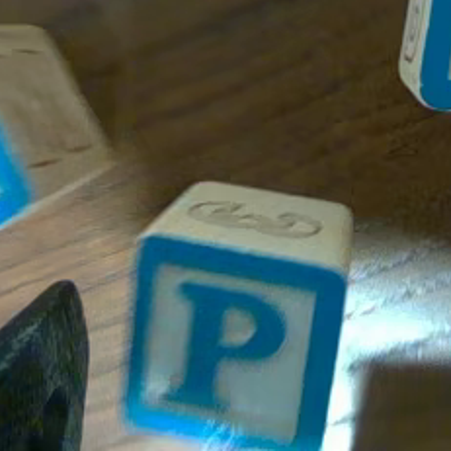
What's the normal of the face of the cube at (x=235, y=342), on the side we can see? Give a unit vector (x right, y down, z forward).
x=-0.22, y=0.28, z=-0.93
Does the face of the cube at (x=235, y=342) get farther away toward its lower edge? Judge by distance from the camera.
Yes.
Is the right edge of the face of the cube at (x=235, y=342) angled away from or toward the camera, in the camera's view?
Toward.
